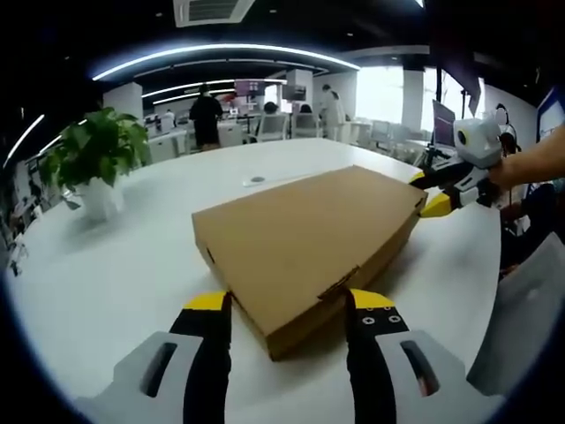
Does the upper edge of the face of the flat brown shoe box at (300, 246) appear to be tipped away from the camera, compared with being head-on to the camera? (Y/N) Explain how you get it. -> Normal (right, down, forward): (0.00, -0.83, -0.55)
Result: Y
